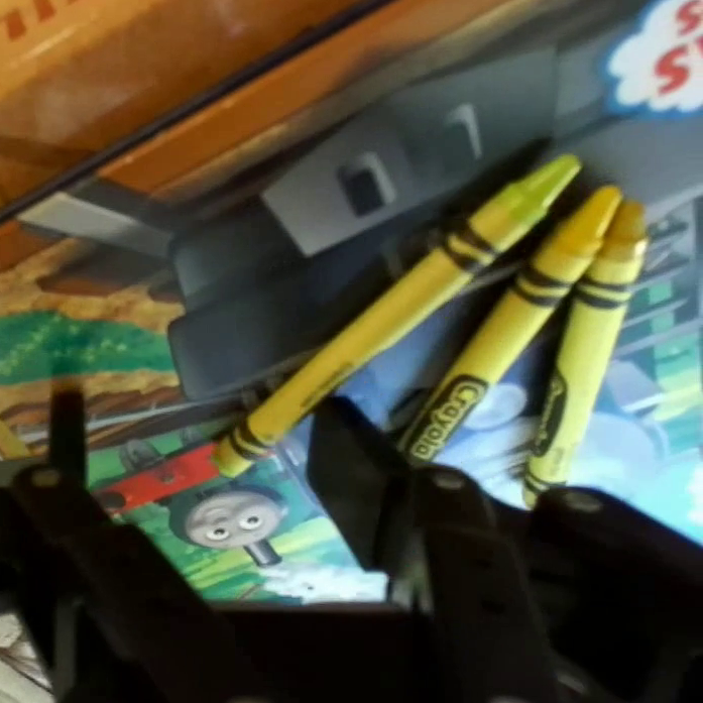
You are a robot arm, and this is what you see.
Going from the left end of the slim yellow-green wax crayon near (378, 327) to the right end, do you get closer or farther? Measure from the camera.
Closer.
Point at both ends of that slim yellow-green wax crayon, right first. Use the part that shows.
(575, 158) and (215, 466)
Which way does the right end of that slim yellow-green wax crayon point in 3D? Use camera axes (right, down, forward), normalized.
(0.69, -0.64, -0.33)
